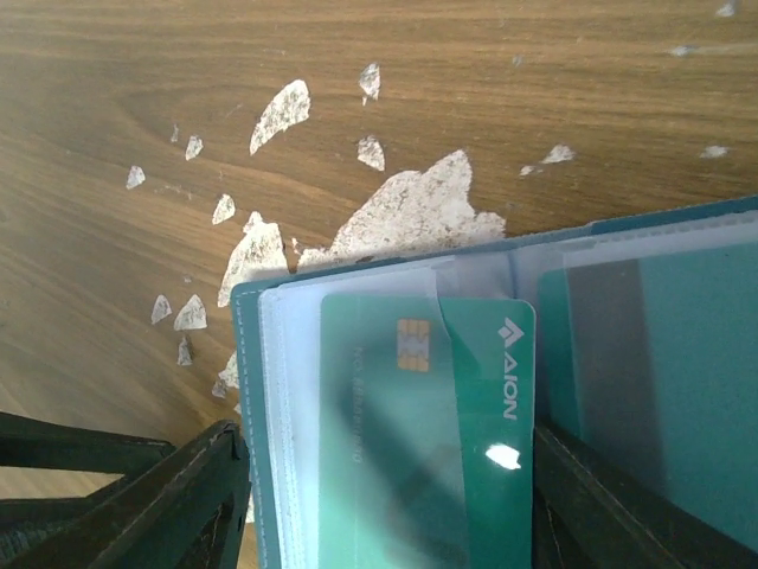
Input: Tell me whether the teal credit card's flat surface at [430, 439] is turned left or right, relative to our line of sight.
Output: Left.
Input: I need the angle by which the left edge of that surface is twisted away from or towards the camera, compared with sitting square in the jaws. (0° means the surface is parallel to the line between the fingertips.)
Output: 35 deg away from the camera.
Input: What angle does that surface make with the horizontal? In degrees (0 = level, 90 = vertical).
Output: 5 deg.
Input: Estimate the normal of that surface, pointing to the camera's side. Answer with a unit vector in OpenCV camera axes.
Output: [-0.58, 0.01, -0.82]
